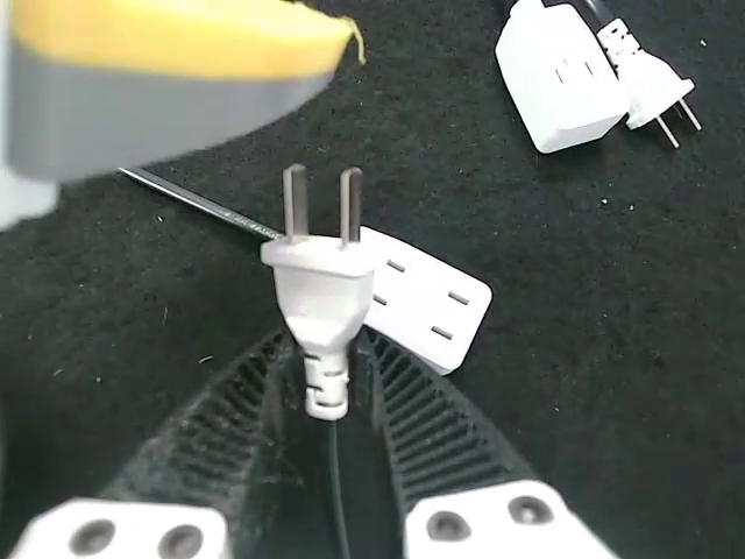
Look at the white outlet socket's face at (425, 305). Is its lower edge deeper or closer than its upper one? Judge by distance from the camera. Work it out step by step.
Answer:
Normal (right, down, forward): [0.03, -0.27, -0.96]
Result: Closer
